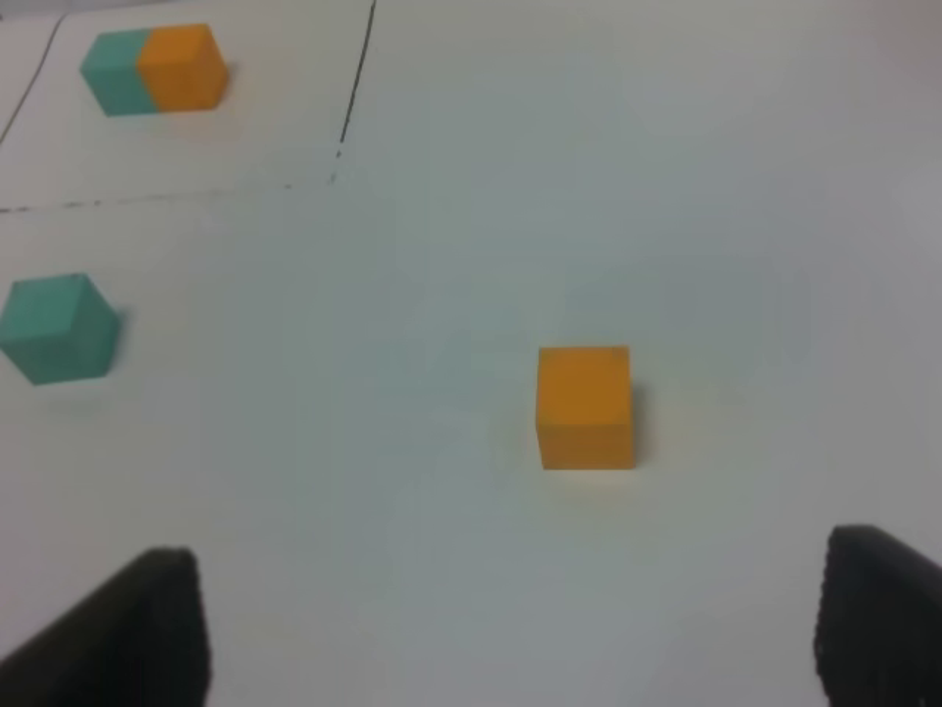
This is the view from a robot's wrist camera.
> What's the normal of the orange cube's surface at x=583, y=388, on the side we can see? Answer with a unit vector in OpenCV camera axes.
(-0.13, -0.61, -0.78)
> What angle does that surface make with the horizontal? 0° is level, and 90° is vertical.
1°
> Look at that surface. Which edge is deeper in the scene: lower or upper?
The upper edge
